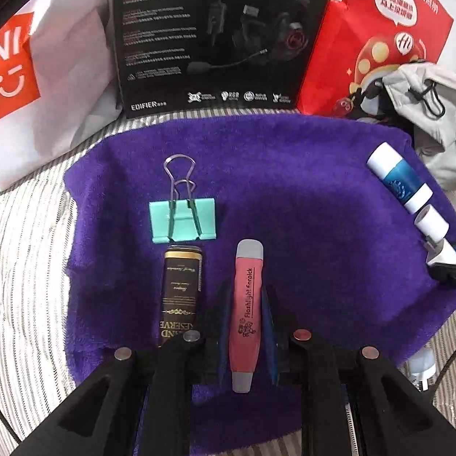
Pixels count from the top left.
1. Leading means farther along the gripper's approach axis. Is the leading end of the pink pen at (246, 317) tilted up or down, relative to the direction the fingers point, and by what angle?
47° up
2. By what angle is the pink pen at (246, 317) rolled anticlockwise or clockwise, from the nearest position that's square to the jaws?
4° clockwise
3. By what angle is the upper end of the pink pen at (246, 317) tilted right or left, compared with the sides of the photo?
3° right
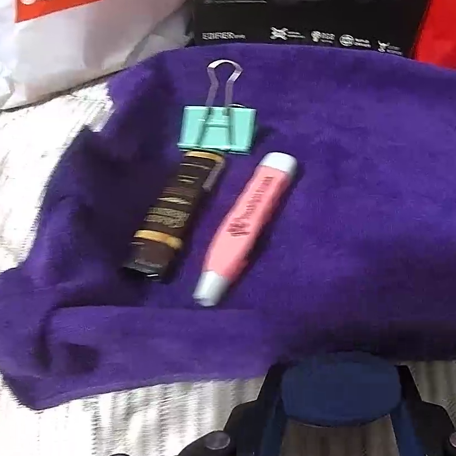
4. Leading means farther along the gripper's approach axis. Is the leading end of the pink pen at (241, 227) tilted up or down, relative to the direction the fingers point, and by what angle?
46° up
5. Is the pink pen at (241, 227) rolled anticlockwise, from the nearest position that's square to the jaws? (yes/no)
no
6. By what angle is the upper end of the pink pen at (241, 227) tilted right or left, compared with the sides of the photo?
29° right
